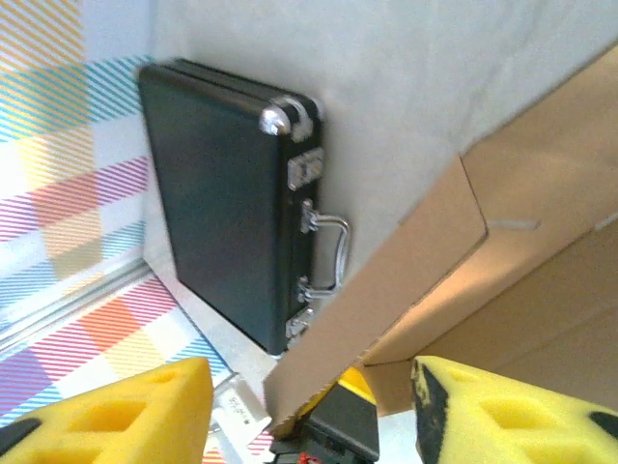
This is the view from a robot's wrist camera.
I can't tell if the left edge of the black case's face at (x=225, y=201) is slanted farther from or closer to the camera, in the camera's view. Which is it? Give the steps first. Normal (right, down, forward): (-0.65, 0.42, -0.64)
Result: farther
